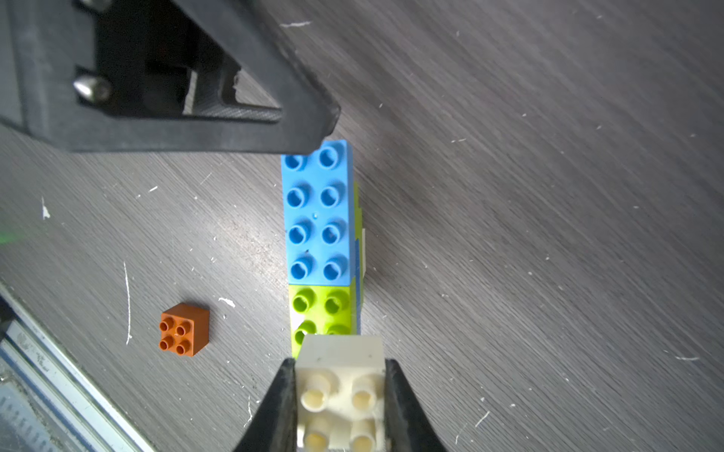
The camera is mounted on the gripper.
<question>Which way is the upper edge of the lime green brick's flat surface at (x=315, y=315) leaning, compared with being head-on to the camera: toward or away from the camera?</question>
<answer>Toward the camera</answer>
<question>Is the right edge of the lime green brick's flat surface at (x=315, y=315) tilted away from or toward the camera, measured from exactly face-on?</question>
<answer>Toward the camera</answer>
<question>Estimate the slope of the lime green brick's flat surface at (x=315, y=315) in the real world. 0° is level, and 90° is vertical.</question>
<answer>2 deg</answer>
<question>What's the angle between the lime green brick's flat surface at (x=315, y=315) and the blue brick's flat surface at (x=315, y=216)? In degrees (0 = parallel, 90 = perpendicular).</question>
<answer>5 deg</answer>
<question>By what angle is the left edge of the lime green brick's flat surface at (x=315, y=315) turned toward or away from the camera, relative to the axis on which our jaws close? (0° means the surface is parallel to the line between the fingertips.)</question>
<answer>8 deg away from the camera</answer>
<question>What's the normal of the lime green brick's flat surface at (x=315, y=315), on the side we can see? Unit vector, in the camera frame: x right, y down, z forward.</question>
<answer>x=-0.12, y=0.11, z=-0.99</answer>
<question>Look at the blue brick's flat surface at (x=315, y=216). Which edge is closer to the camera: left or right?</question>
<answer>The right edge</answer>
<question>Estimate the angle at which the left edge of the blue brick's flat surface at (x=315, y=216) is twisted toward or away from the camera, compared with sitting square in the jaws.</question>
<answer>6 deg away from the camera</answer>
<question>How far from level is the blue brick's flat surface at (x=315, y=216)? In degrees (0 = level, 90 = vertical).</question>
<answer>7 deg</answer>
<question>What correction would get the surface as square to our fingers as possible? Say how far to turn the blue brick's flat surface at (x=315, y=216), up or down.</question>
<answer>Turn it 24 deg down</answer>
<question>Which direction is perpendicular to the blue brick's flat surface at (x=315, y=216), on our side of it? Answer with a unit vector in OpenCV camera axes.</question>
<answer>x=-0.07, y=0.03, z=-1.00</answer>
